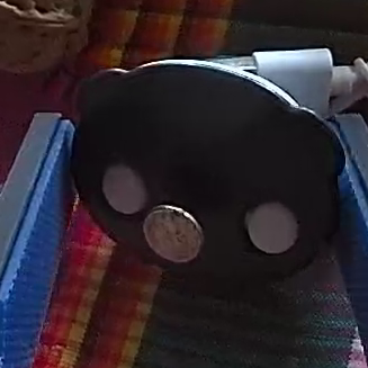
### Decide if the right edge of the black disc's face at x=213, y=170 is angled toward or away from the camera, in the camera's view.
Toward the camera.

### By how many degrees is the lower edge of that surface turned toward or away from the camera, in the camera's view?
Away from the camera by 25 degrees.

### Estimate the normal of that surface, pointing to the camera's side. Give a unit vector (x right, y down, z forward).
[-0.33, 0.42, -0.85]

